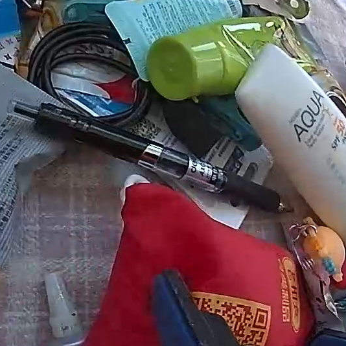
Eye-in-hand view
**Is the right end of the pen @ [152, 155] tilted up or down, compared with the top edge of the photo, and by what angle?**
Down by 21 degrees

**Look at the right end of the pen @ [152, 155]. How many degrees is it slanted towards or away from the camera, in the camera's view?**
Away from the camera by 30 degrees

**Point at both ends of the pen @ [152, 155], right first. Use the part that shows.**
[291, 210] and [10, 104]

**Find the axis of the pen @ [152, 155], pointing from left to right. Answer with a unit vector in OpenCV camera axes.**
(0.82, 0.30, 0.49)

